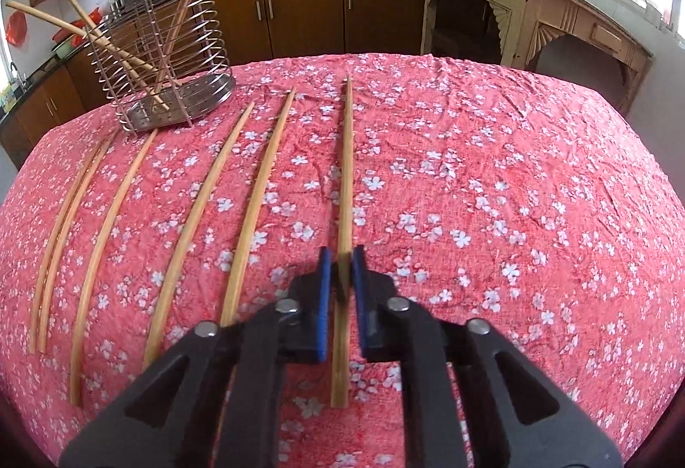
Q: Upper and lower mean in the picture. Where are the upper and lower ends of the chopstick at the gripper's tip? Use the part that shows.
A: (349,74) and (338,407)
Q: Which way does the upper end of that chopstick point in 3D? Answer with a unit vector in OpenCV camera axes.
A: x=0.03, y=-0.86, z=0.51
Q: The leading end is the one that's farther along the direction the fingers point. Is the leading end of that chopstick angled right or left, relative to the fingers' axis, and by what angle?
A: 2 degrees right
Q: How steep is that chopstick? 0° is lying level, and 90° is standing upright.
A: 0 degrees
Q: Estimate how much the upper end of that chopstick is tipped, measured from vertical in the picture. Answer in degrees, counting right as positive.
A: 2
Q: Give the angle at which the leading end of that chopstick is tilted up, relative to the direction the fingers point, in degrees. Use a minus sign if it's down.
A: 35
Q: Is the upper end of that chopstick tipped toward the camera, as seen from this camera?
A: no
